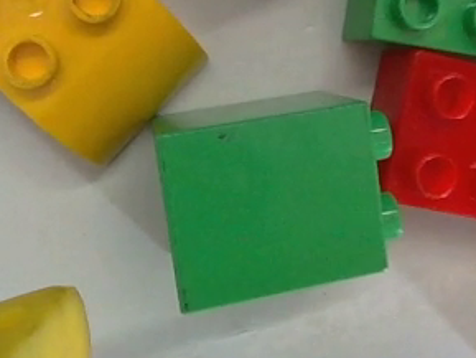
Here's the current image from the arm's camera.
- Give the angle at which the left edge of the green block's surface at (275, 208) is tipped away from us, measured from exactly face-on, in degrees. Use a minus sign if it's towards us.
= -12
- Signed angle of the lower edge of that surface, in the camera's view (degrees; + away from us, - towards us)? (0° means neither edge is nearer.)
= 13
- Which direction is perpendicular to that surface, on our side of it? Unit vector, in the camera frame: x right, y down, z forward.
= x=0.15, y=0.18, z=-0.97
